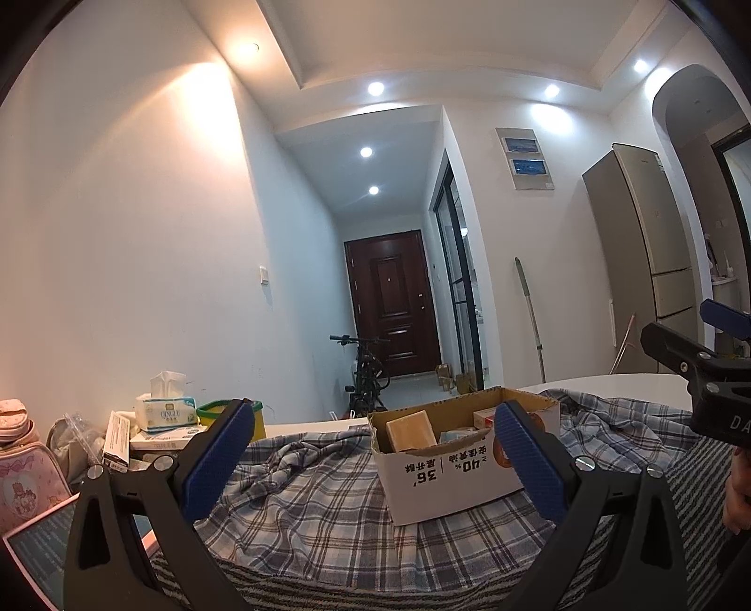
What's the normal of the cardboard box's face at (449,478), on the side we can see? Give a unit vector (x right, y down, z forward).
(0.08, -0.12, -0.99)
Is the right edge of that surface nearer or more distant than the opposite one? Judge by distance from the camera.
More distant.
